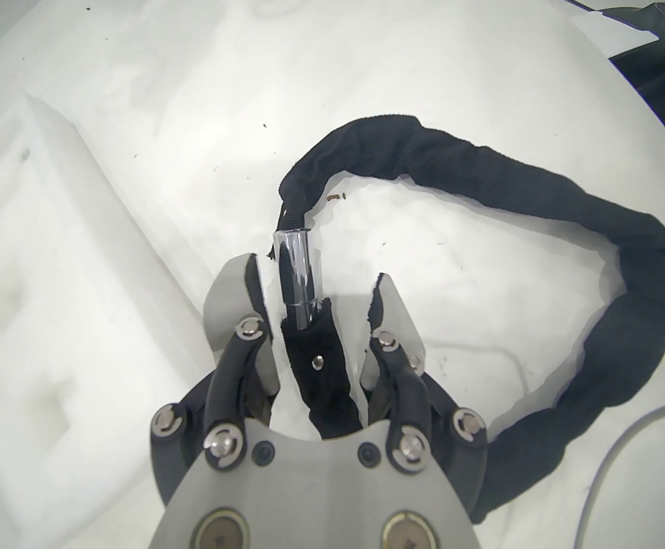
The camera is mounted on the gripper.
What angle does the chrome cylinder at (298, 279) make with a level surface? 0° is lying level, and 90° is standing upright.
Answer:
20°.
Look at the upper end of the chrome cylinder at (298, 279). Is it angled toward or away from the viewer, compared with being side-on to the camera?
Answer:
Toward.
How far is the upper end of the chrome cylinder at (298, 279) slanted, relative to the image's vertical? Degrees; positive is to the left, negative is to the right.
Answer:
9
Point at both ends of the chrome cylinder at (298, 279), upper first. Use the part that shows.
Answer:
(290, 229) and (305, 329)
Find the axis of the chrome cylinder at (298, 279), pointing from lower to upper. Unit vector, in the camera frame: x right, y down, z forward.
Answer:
x=-0.13, y=-0.98, z=-0.15
